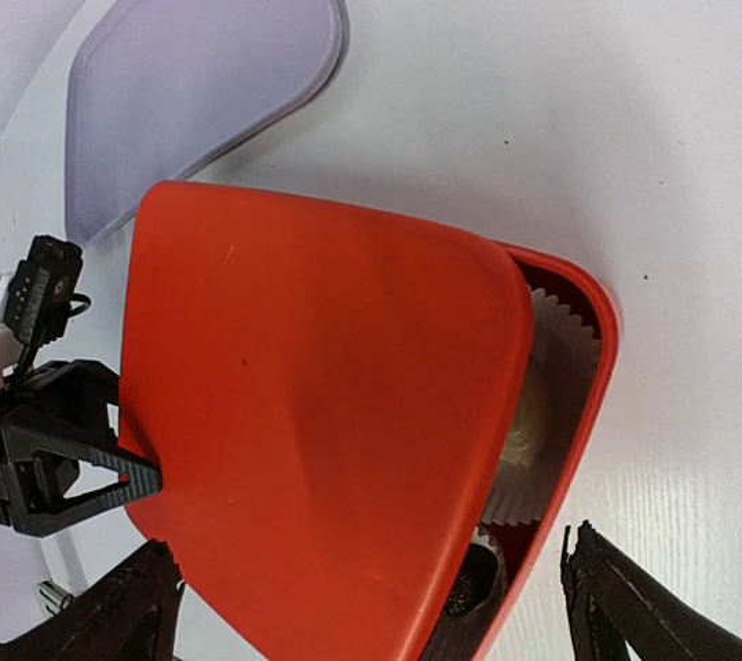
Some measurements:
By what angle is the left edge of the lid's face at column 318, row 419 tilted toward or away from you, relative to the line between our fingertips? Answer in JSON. {"direction": "away", "degrees": 34}
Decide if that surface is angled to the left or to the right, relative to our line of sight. Left
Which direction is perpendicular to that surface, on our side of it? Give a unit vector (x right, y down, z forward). [-0.56, 0.03, -0.83]
